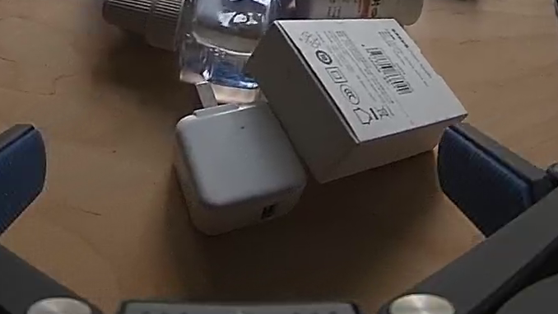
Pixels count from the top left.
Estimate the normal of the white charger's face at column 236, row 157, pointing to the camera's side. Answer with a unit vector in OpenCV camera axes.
(0.19, -0.45, -0.87)
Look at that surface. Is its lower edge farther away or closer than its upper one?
closer
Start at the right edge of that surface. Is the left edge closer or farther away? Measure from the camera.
closer
